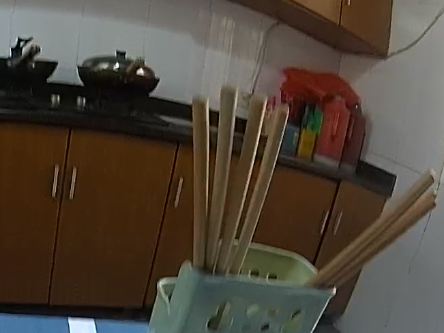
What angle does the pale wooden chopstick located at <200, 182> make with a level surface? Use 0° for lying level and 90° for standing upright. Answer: 59 degrees.
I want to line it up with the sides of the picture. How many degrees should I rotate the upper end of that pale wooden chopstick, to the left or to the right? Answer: 0 degrees.
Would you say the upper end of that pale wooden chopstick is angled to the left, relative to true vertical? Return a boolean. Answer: True
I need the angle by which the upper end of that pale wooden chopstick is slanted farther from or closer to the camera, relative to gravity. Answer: Closer to the camera by 29 degrees.
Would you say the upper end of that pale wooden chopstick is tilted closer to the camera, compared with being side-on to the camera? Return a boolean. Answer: True
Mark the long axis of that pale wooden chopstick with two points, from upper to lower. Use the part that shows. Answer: <199, 97> and <197, 267>
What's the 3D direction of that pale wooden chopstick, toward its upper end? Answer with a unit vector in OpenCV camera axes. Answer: [0.06, -0.81, -0.58]
